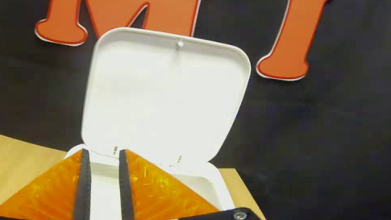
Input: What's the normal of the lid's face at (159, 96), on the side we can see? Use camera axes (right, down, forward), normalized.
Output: (0.18, 0.50, -0.84)
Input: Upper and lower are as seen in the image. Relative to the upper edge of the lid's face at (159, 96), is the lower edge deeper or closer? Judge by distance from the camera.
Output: Deeper.
